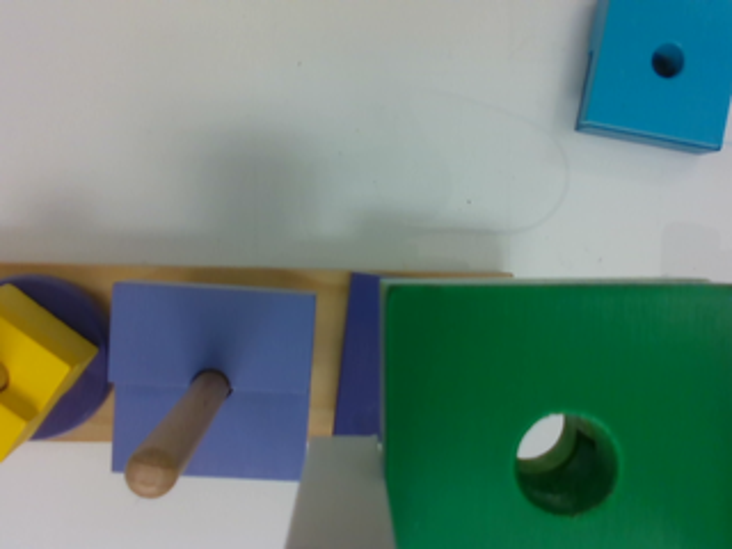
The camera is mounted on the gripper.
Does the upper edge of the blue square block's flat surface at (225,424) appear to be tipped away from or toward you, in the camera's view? Toward
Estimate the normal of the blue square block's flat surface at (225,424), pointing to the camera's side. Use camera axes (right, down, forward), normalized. (0.10, 0.14, -0.98)
